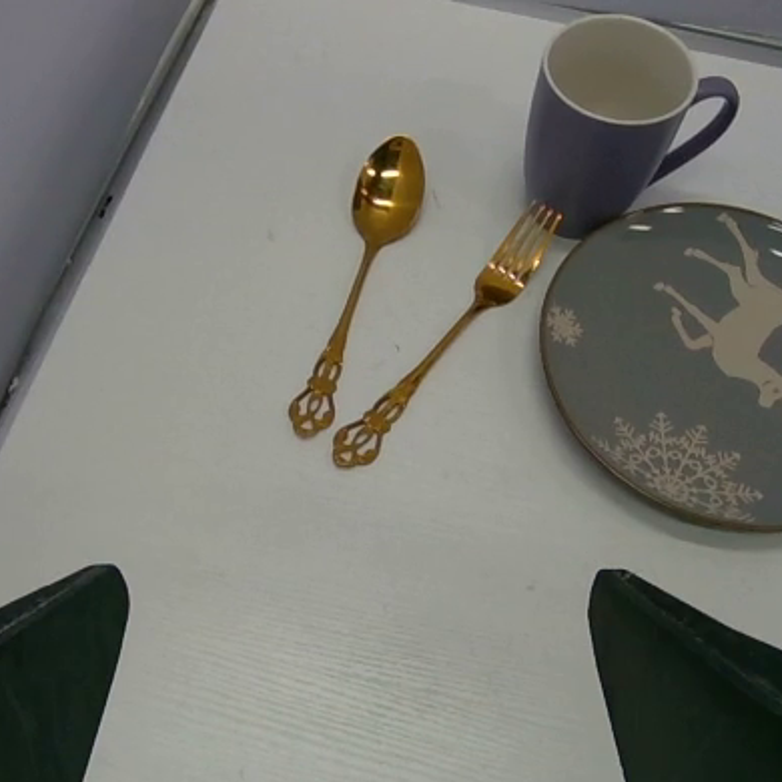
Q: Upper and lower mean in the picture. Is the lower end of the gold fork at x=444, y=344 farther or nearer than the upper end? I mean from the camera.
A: Nearer.
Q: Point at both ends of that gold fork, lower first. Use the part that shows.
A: x=338, y=467 and x=558, y=213
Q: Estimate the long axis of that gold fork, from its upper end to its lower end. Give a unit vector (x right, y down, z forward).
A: [-0.61, 0.69, -0.39]
